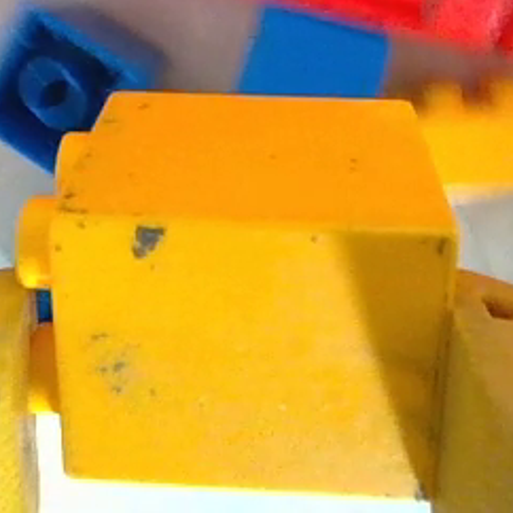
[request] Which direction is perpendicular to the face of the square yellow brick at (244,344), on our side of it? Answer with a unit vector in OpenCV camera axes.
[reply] (-0.08, 0.54, -0.84)
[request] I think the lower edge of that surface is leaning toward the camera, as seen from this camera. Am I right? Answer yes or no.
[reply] No
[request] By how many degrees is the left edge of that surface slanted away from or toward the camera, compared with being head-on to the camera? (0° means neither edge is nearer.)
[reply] Away from the camera by 7°
